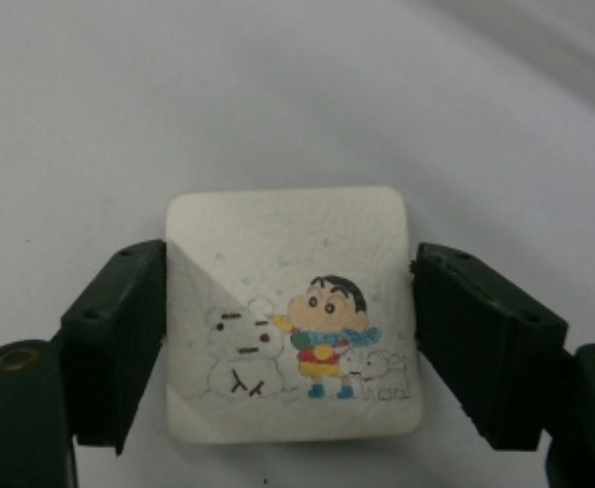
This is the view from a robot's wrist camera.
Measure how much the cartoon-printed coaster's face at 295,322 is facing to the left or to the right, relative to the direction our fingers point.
left by 1°
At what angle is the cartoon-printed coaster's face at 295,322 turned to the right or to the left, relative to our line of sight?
right by 5°
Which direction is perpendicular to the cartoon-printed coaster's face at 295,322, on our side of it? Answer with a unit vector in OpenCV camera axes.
[0.10, -0.23, -0.97]
